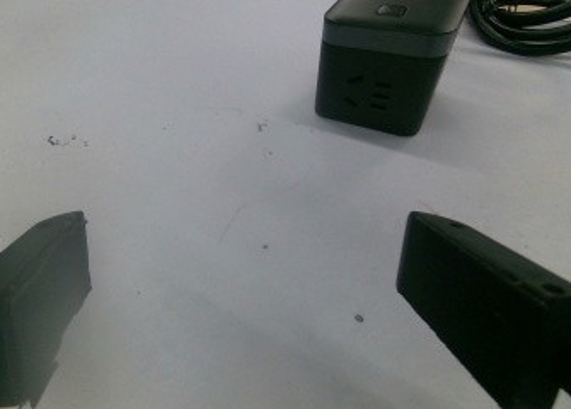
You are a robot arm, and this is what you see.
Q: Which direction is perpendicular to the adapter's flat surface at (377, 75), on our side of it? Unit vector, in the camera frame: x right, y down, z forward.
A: x=-0.40, y=0.65, z=-0.65
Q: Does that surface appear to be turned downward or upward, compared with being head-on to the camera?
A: Downward.
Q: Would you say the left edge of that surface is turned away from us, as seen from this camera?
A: Yes.
